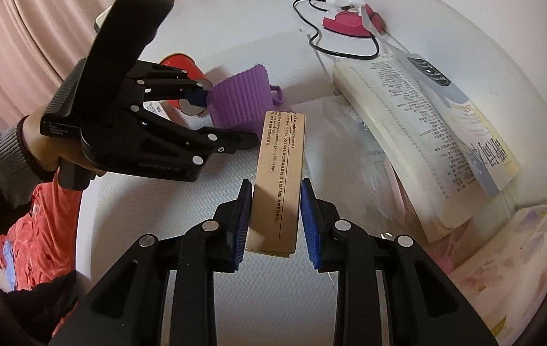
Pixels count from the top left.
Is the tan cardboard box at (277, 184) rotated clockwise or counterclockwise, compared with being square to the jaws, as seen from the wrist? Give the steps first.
Ends: upper (285, 111); lower (268, 256)
Axis, lower to upper (right, down, forward): (0.12, -0.94, 0.32)
Fingers: (0.00, -0.43, 0.90)
Result: Clockwise.

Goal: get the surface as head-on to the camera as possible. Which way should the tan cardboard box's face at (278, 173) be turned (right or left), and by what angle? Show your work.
Normal (right, down, forward): (-0.07, -0.33, -0.94)
Result: Turn it right by 3 degrees.

